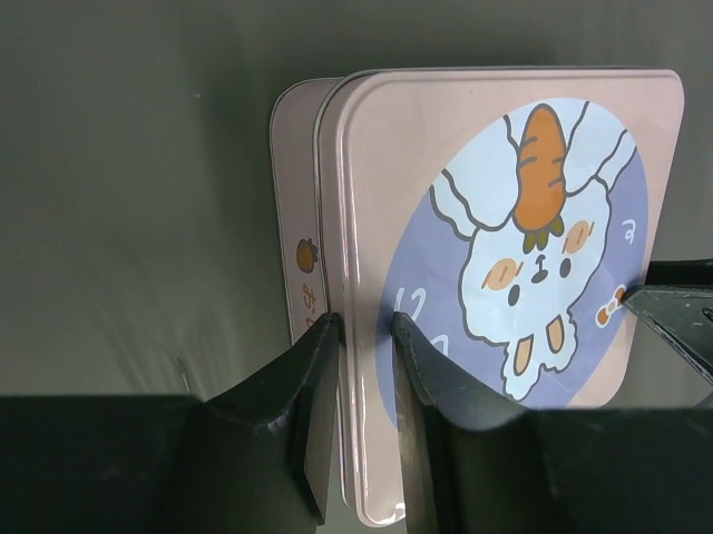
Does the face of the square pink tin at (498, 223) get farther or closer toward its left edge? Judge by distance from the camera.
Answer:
Closer
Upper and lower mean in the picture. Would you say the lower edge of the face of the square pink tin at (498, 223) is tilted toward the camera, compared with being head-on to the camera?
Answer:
Nope
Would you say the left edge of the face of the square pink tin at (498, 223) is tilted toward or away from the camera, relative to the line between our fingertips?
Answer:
Toward
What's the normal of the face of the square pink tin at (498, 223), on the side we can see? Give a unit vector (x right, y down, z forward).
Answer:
x=0.47, y=0.31, z=-0.83
